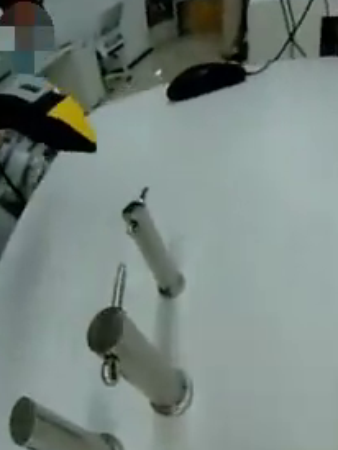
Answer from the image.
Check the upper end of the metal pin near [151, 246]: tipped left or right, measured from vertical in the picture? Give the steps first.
Ends: upper [128, 198]; lower [176, 294]
Result: Left
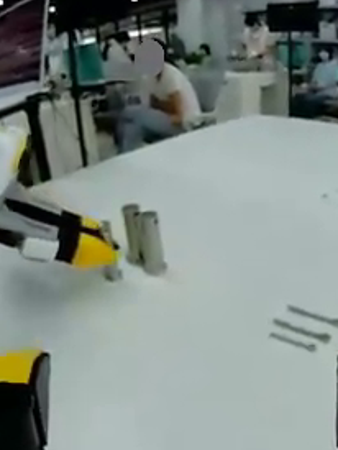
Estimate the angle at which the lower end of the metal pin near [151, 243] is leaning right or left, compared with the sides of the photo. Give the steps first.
Ends: lower [155, 275]; upper [146, 212]
Result: 8 deg right
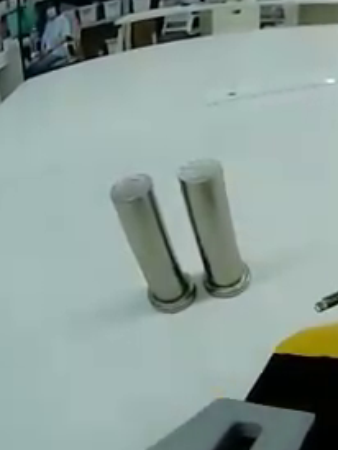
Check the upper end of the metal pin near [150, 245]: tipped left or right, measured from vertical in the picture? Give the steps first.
Ends: upper [126, 177]; lower [180, 310]
Result: Left
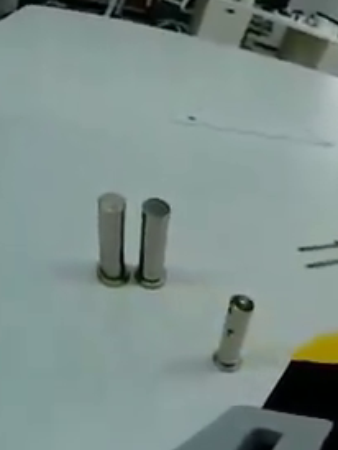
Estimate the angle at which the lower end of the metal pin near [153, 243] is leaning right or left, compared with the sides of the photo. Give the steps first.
Ends: lower [150, 288]; upper [158, 198]
Result: 5 deg left
